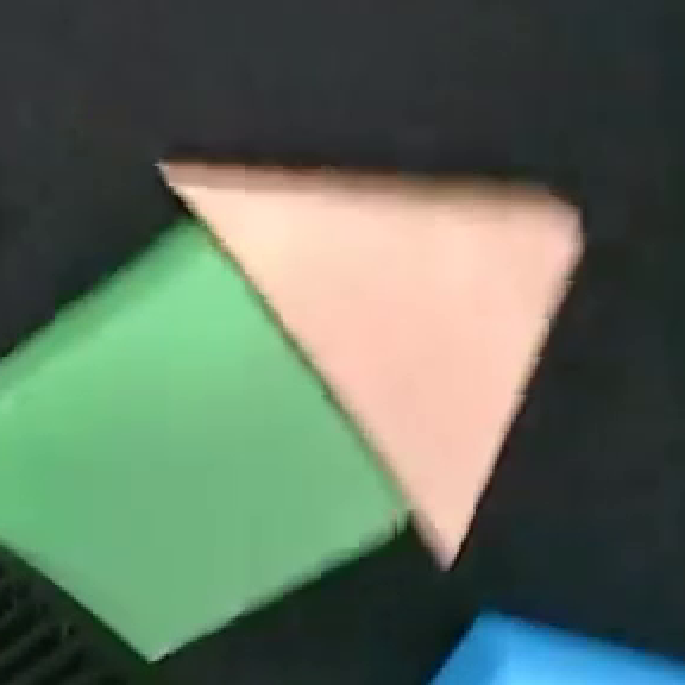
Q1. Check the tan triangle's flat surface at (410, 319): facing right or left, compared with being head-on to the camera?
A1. right

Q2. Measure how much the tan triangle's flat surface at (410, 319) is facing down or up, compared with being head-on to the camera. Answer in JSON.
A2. {"direction": "down", "degrees": 24}

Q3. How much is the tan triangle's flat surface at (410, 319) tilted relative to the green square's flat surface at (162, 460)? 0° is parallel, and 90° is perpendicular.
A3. 2°

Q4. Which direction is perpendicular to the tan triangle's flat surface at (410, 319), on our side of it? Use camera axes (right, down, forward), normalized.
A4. [0.28, 0.40, -0.87]

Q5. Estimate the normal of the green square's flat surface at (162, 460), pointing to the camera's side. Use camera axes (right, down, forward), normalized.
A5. [0.26, 0.42, -0.87]

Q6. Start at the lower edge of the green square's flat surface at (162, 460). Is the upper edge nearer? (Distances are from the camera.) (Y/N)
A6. Y

